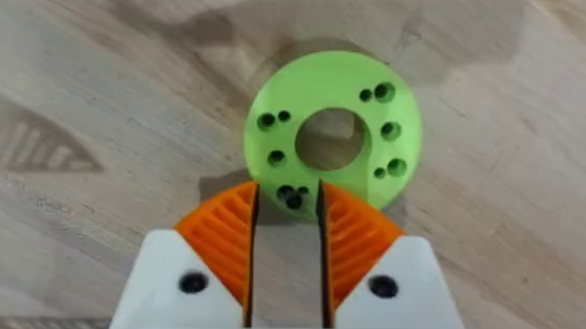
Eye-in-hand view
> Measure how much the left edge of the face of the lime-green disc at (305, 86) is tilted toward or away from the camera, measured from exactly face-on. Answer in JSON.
{"direction": "toward", "degrees": 7}
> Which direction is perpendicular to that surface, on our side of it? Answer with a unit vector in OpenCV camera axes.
(0.10, 0.31, -0.94)
